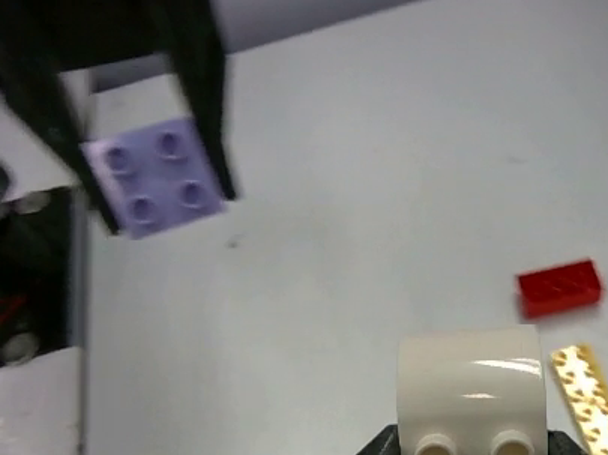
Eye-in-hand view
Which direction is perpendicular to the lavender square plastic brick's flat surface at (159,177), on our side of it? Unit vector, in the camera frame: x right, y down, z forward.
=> [0.05, -0.06, -1.00]
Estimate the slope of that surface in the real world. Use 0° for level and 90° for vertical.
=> 43 degrees.
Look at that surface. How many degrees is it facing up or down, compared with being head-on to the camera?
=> 7 degrees up.
